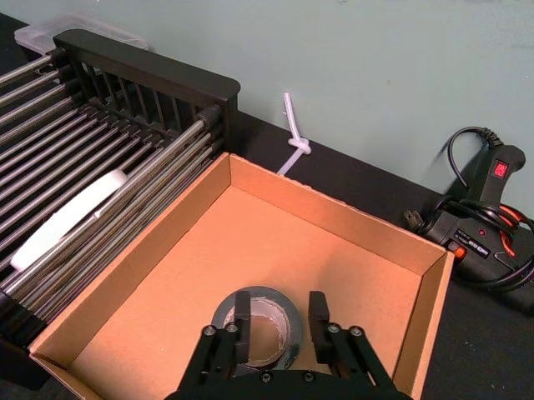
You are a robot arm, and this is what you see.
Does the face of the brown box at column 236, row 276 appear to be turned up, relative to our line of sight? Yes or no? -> Yes.
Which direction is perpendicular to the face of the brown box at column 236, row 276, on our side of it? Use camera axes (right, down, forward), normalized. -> [0.02, -0.65, -0.76]
